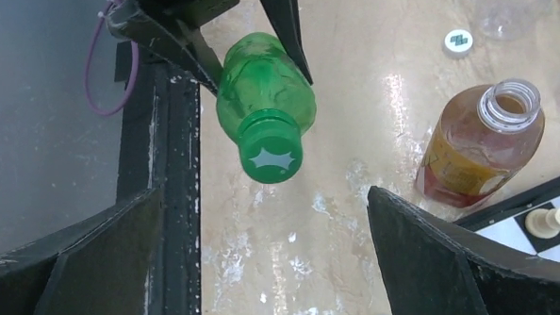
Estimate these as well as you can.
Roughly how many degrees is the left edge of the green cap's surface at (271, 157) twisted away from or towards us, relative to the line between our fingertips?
0°
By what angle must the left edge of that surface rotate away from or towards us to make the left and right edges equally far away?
turn it away from us by 1°
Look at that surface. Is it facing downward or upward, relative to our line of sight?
down
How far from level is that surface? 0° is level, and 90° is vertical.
46°
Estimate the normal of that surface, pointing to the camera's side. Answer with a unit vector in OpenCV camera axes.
(0.03, 0.45, -0.89)
